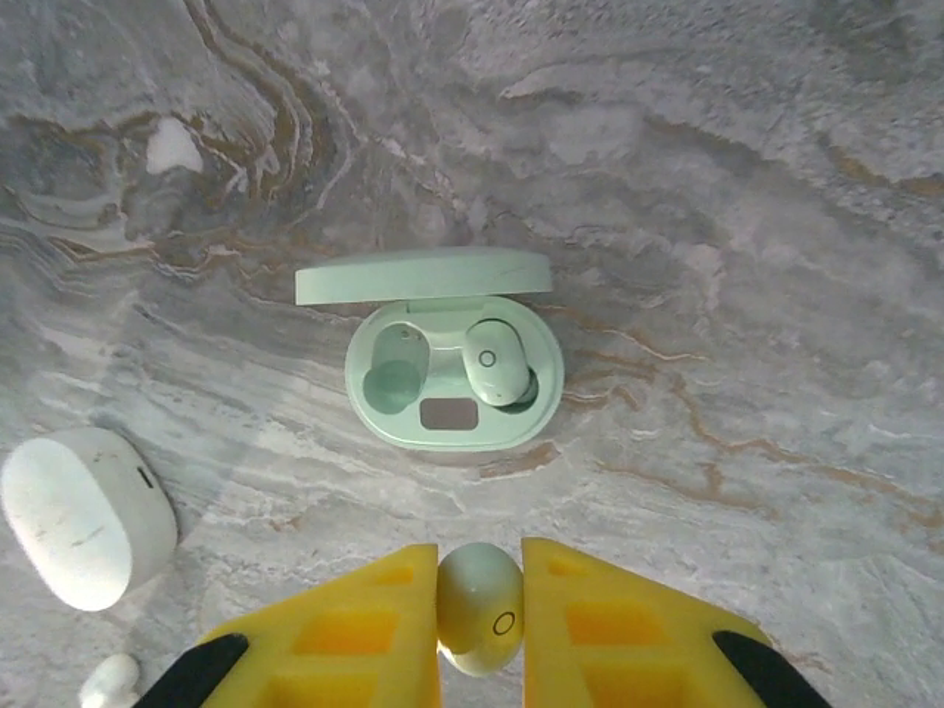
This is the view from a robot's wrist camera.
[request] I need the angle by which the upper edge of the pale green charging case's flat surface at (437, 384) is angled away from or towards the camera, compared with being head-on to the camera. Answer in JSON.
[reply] {"direction": "towards", "degrees": 5}
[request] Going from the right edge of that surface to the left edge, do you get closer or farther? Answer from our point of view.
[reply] Farther.
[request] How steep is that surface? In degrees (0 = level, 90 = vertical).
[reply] 3°.
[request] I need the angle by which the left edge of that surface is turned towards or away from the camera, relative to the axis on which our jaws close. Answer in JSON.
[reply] {"direction": "away", "degrees": 15}
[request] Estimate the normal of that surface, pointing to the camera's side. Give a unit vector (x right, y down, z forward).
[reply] [-0.27, 0.04, -0.96]
